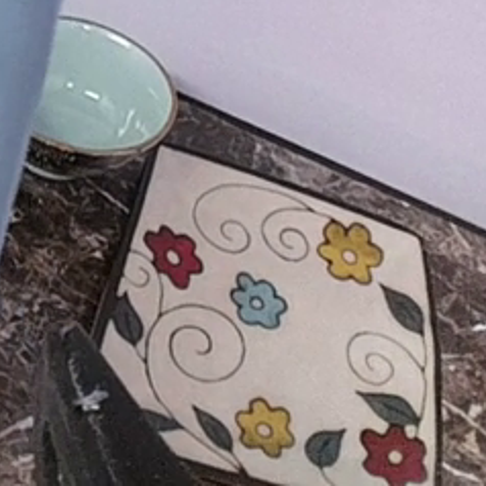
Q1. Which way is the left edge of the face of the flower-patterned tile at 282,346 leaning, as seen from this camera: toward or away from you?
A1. Toward

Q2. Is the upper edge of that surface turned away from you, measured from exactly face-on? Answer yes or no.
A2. Yes

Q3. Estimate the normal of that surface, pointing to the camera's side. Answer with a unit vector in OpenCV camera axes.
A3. [0.42, -0.59, -0.69]

